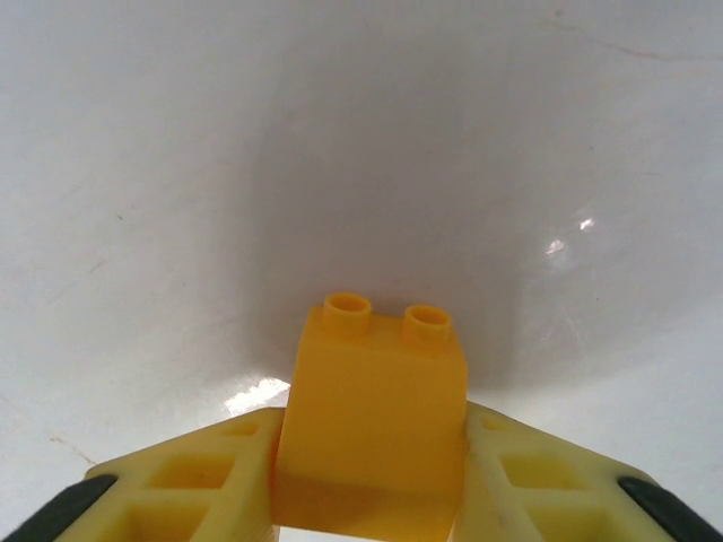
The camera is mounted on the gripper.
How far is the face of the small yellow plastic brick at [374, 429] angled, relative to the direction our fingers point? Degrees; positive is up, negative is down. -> 39
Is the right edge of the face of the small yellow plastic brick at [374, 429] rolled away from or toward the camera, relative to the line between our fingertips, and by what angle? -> 2° away
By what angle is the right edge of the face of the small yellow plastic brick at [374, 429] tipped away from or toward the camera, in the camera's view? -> 4° away
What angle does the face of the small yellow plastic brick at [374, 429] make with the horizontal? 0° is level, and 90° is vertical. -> 34°
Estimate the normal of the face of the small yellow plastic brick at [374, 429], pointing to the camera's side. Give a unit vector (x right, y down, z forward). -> [0.04, -0.21, -0.98]
